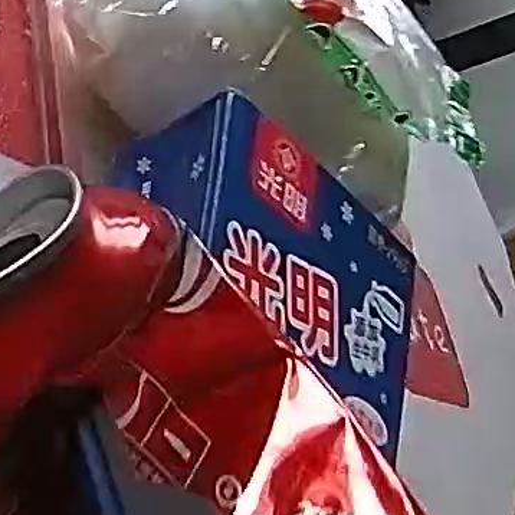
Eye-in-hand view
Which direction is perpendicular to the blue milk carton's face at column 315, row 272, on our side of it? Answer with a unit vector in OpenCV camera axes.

(0.77, -0.29, -0.57)

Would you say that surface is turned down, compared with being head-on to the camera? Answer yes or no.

No

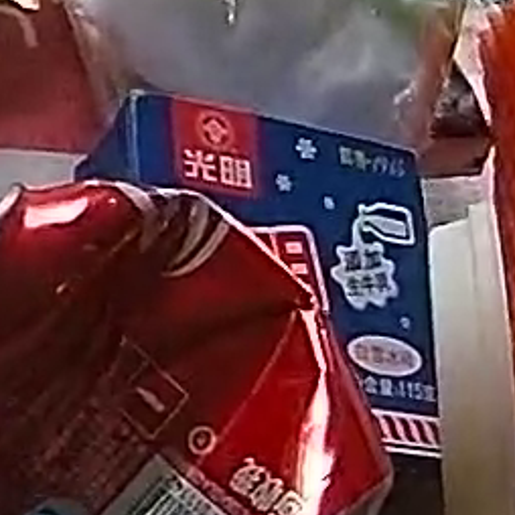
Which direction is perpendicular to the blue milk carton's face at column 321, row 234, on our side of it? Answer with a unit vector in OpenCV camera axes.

(0.50, -0.41, -0.76)

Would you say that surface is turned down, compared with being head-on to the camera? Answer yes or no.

No

